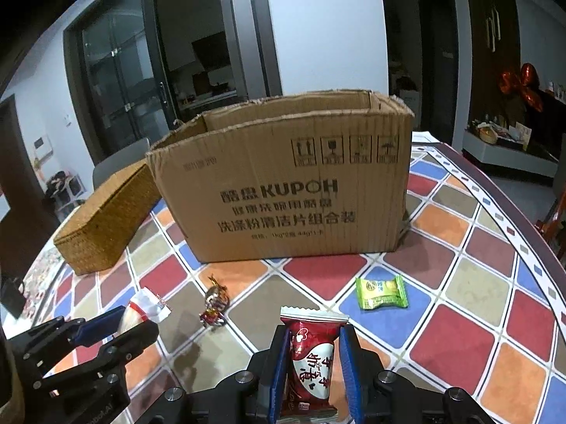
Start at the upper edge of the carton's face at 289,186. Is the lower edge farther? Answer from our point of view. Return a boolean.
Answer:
true
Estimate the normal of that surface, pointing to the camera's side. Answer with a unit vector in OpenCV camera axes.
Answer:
(-0.11, 0.60, -0.79)
